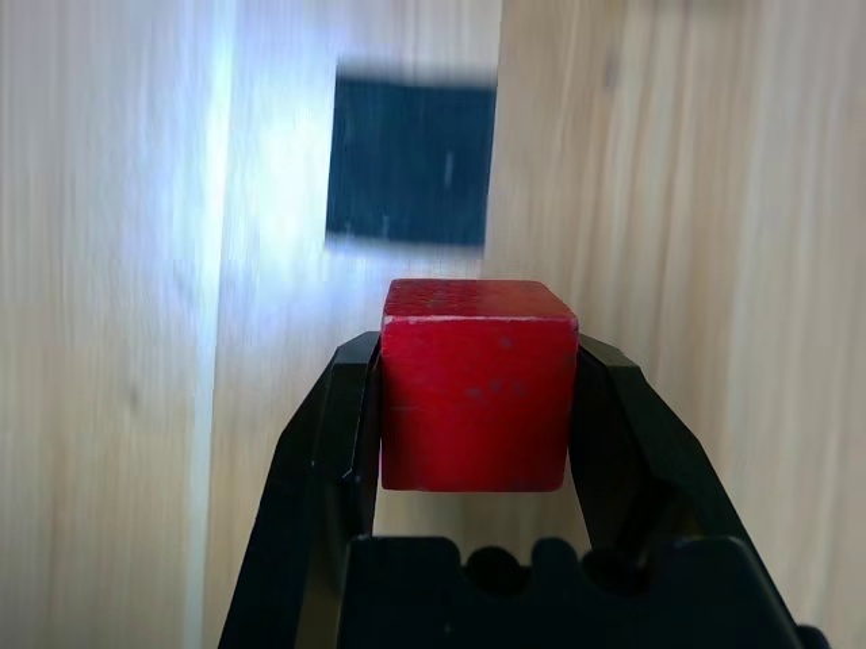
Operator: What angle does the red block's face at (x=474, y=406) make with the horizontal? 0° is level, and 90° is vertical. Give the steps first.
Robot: Normal (right, down, forward): x=0.02, y=0.28, z=-0.96
Up: x=0.01, y=0.06, z=-1.00
Result: 13°.
